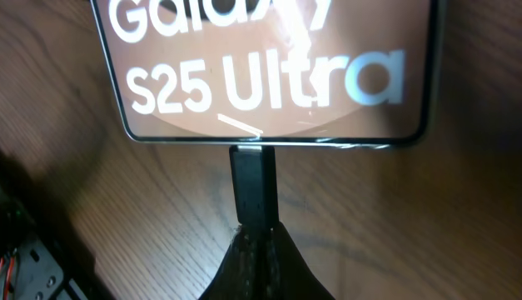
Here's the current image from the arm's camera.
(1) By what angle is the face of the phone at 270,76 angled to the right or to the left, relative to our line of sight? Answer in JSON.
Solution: {"direction": "left", "degrees": 12}
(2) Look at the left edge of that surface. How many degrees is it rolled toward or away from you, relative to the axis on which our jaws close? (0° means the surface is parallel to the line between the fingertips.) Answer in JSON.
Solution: {"direction": "away", "degrees": 15}
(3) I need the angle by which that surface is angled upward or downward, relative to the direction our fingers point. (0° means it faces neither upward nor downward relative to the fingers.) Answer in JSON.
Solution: {"direction": "up", "degrees": 1}
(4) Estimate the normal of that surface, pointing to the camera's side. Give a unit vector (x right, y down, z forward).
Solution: (-0.25, 0.38, -0.89)
